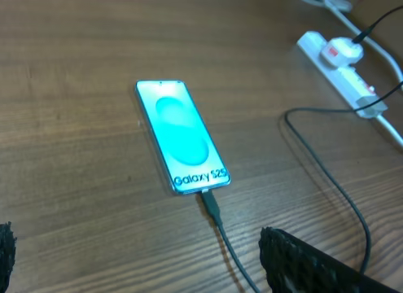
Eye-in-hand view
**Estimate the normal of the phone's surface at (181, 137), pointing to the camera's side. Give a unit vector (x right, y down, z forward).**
[0.44, -0.53, -0.73]

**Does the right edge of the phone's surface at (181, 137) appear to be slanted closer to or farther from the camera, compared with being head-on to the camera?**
farther

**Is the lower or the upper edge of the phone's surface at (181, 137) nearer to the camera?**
lower

